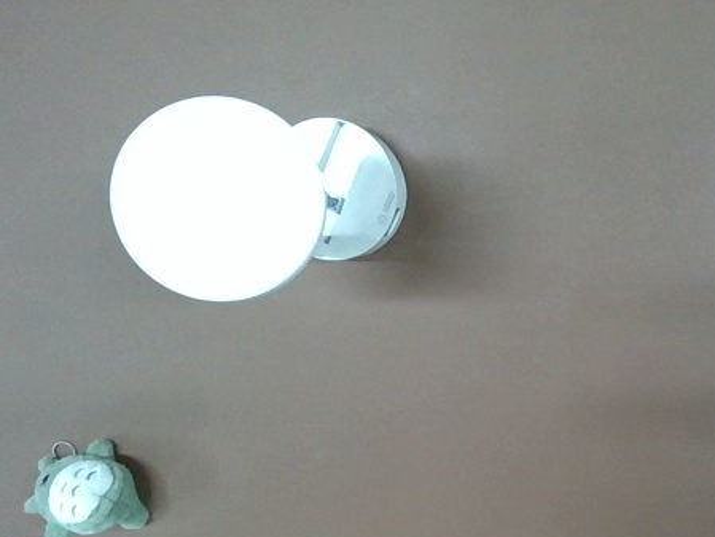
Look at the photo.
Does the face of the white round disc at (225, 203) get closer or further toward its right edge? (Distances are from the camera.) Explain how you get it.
Normal (right, down, forward): x=-0.12, y=-0.15, z=-0.98
Result: Closer

